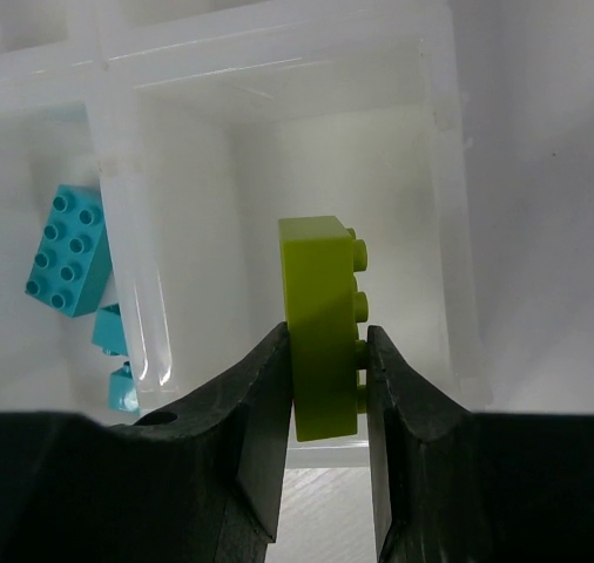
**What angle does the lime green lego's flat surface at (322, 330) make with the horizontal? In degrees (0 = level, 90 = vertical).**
16°

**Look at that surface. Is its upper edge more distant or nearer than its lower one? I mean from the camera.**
nearer

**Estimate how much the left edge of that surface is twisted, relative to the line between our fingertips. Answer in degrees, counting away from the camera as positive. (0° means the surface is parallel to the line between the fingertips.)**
-7

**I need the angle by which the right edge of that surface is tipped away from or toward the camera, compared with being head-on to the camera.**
away by 3°

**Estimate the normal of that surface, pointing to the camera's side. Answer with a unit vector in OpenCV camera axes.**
x=0.00, y=0.23, z=-0.97

